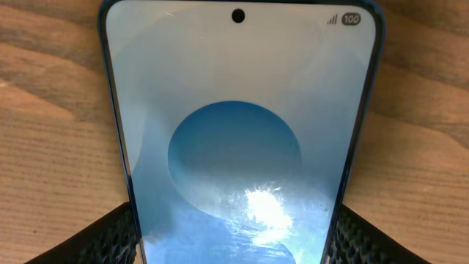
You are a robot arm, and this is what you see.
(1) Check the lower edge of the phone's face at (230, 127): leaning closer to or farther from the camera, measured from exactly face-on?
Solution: Farther from the camera
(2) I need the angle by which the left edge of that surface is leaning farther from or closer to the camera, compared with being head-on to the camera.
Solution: Farther from the camera by 3°
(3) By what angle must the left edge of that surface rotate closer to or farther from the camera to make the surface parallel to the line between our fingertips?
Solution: Turn it closer to the camera by 1°
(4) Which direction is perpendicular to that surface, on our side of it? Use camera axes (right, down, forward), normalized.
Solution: x=-0.03, y=0.37, z=-0.93
